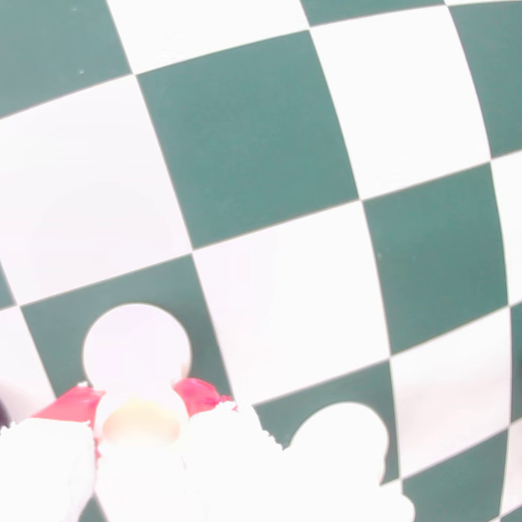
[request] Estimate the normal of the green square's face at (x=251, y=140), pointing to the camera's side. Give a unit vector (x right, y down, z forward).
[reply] x=0.19, y=0.23, z=-0.95
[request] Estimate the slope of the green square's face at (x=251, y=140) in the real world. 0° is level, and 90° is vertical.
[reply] 0°
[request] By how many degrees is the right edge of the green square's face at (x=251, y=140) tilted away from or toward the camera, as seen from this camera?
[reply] 10° away from the camera
